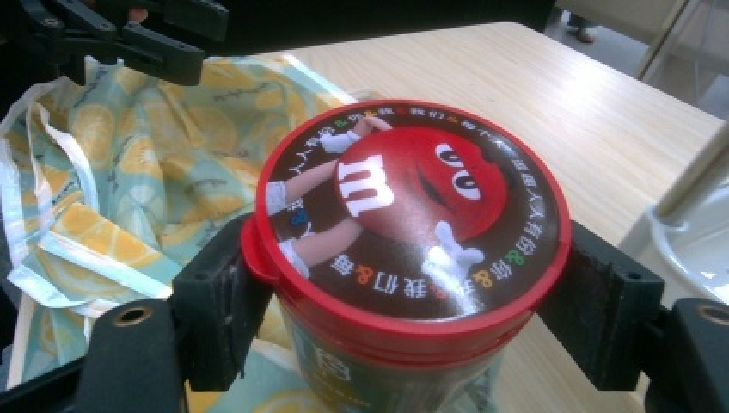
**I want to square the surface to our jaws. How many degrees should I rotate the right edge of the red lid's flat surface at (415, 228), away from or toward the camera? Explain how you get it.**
Normal (right, down, forward): (0.05, -0.61, -0.79)
Line between the fingertips: (1.00, 0.01, 0.01)
Result: turn it toward the camera by 2°

